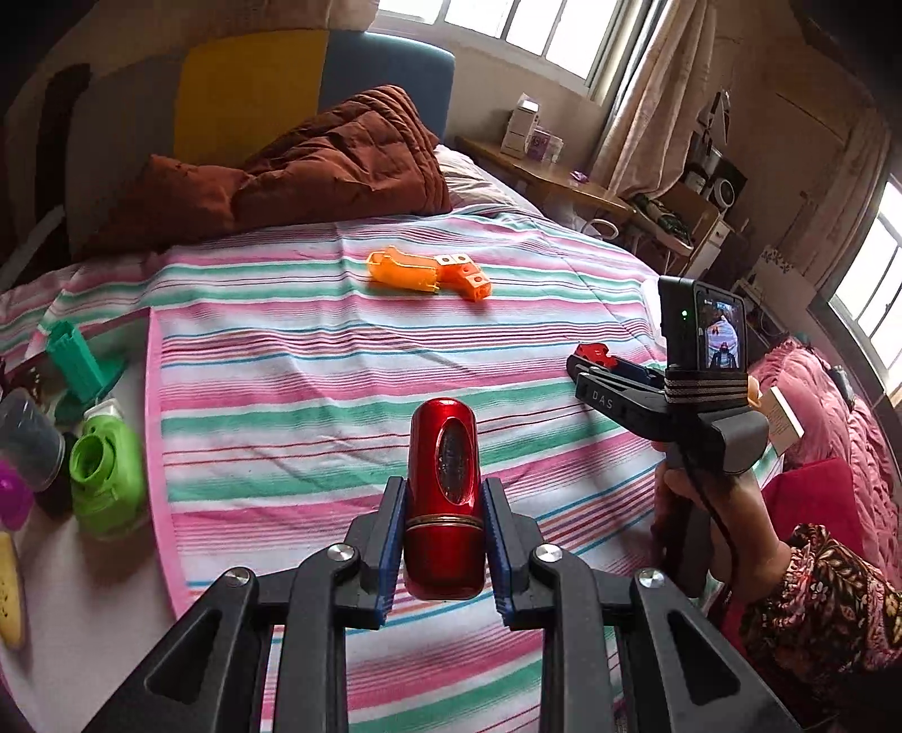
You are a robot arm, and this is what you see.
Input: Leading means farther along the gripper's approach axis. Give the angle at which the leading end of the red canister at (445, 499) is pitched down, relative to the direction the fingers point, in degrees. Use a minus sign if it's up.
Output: -39
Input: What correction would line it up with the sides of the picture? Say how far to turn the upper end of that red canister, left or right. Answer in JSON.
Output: {"turn": "none", "degrees": 0}
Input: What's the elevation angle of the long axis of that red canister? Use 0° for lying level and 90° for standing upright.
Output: 6 deg
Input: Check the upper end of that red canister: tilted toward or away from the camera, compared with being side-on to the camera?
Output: away
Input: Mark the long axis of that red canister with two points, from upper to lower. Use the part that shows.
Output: (445, 397) and (444, 600)
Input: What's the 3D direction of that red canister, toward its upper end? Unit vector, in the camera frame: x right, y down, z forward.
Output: [-0.01, -0.76, 0.65]
